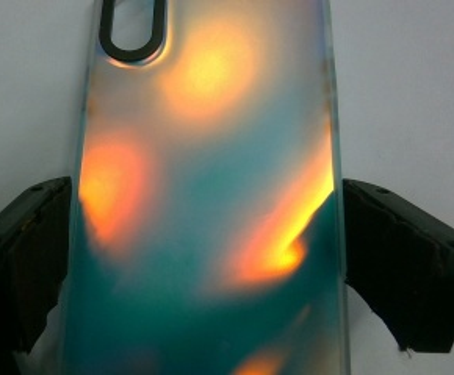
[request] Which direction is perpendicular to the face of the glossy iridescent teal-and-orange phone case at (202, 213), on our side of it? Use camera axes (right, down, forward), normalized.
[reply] [0.10, -0.22, -0.97]
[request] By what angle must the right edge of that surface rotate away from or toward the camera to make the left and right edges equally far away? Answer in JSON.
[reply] {"turn": "toward", "degrees": 2}
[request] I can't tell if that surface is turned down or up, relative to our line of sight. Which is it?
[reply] Up.
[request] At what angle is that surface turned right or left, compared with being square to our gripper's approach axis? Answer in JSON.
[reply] {"direction": "left", "degrees": 3}
